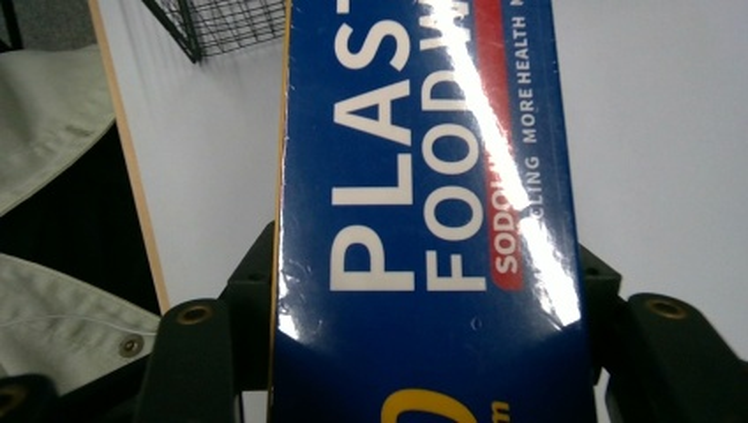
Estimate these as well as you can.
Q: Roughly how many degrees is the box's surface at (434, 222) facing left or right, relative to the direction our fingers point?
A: 5° left.
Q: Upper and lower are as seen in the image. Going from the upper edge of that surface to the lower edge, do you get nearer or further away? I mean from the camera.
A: Nearer.
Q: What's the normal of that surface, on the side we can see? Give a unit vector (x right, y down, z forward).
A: [-0.07, -0.21, -0.97]
